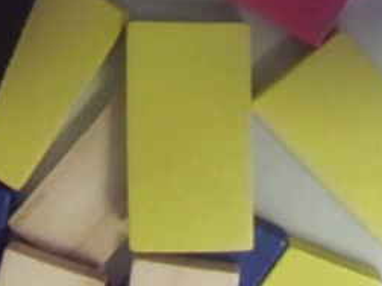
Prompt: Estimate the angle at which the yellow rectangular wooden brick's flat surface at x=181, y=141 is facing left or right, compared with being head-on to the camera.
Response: 2° left

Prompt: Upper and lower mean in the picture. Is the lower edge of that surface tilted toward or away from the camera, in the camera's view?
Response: away from the camera

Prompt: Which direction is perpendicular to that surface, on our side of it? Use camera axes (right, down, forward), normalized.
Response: x=-0.02, y=0.18, z=-0.98

